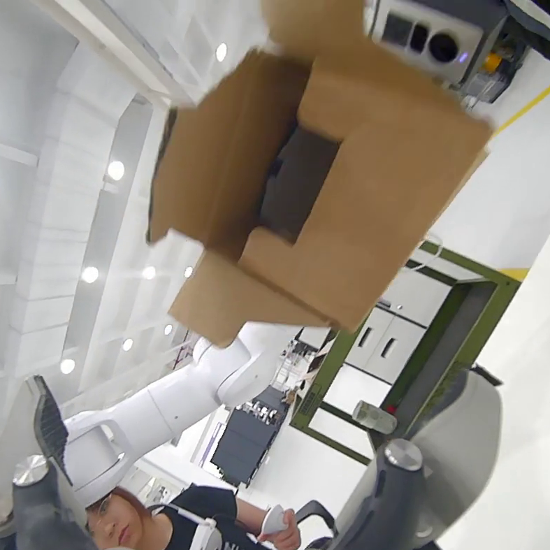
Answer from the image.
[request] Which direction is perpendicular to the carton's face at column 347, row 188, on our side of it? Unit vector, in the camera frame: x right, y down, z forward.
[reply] (-0.25, 0.30, -0.92)
